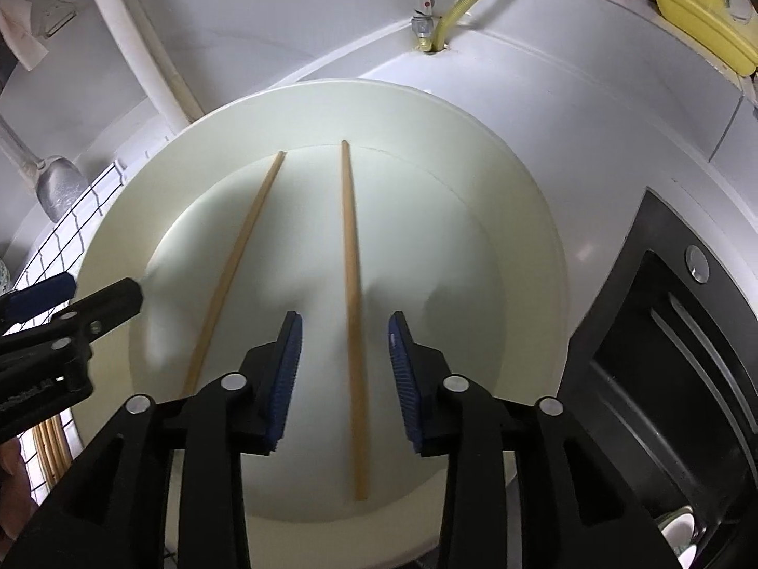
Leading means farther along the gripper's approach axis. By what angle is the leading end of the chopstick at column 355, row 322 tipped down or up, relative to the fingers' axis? 45° up
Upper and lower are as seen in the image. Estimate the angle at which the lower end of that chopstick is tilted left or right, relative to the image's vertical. 3° right
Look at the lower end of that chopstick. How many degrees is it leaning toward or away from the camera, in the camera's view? 24° toward
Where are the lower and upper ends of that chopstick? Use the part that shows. column 363, row 500 and column 345, row 140
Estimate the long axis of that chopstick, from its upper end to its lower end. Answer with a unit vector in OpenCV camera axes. x=0.08, y=0.91, z=-0.40
